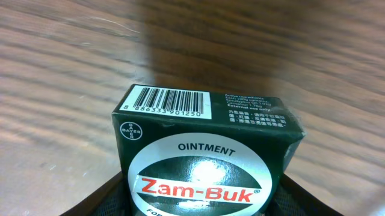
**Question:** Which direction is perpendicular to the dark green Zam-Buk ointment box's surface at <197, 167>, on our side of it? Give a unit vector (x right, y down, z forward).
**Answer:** [-0.04, 0.45, -0.89]

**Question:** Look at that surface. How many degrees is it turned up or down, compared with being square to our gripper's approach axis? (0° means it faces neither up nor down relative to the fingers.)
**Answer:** Down by 1 degree

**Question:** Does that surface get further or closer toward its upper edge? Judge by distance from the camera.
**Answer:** Closer

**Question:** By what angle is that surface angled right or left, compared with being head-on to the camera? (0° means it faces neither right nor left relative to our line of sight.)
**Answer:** Left by 2 degrees

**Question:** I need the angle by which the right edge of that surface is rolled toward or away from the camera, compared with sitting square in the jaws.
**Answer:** Toward the camera by 2 degrees

